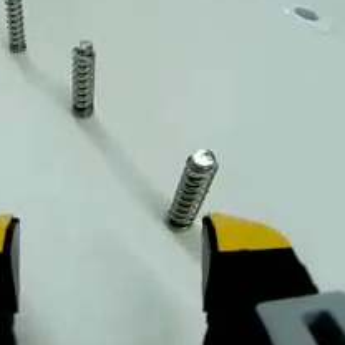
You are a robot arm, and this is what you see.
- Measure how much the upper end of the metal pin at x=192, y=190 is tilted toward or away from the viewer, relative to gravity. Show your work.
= Ends: upper x=208, y=150; lower x=175, y=229
Axis, lower to upper (right, down, forward): (0.19, -0.63, -0.75)
Up: (0.18, -0.62, -0.77)
Result: Away by 1°.
